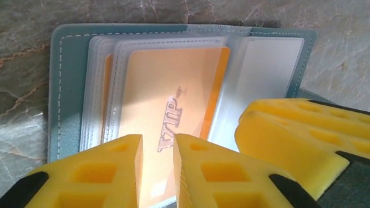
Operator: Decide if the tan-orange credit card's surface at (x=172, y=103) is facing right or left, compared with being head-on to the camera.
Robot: Right
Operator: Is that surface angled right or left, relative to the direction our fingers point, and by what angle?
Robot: 31° right
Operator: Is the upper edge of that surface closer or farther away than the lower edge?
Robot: Closer
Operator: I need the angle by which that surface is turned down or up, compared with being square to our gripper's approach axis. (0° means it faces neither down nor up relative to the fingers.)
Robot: 4° up
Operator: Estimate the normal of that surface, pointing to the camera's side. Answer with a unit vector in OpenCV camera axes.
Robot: x=0.58, y=0.46, z=-0.67
